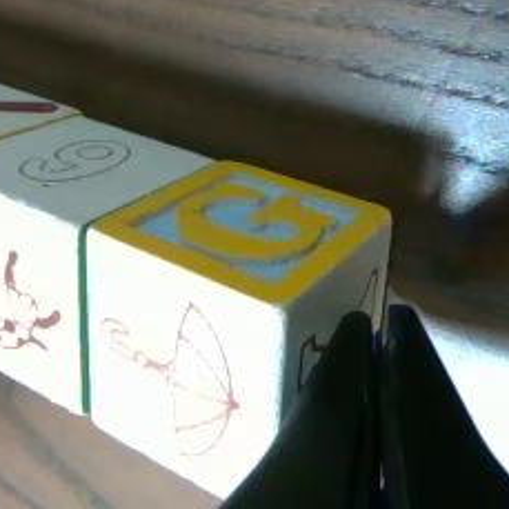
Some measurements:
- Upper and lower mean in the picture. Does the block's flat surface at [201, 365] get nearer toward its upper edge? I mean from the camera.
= Yes.
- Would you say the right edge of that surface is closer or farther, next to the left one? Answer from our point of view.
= Closer.
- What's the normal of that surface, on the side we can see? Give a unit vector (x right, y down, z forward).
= (-0.58, 0.35, -0.74)
